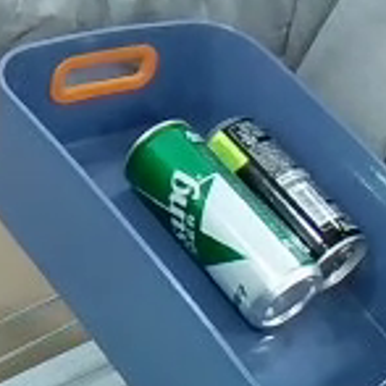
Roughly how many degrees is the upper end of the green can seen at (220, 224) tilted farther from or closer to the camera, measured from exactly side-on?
Farther by 22°

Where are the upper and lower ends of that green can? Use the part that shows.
(139, 138) and (299, 312)

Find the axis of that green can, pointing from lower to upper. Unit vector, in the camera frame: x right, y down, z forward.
[-0.62, -0.68, 0.40]

